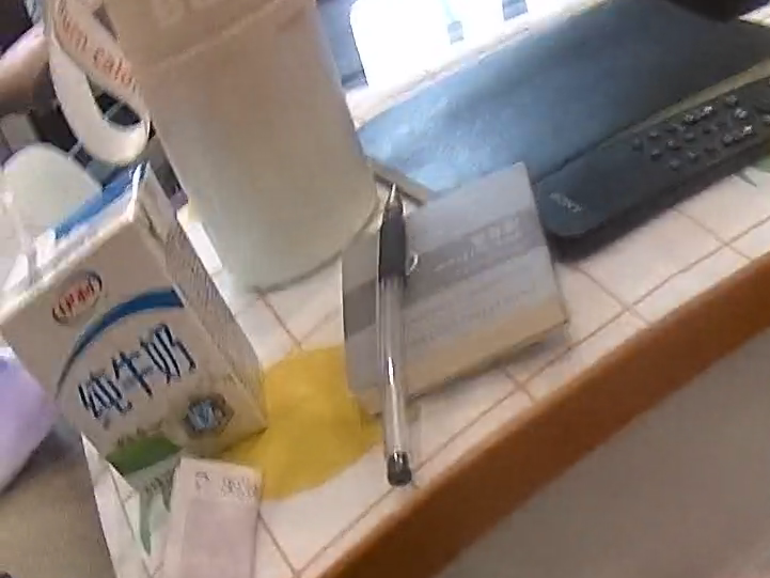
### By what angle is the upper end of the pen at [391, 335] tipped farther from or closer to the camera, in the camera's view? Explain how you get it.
Ends: upper [393, 185]; lower [399, 486]
Axis, lower to upper (right, down, forward): x=-0.03, y=-0.76, z=0.65
Result: 39 degrees farther from the camera

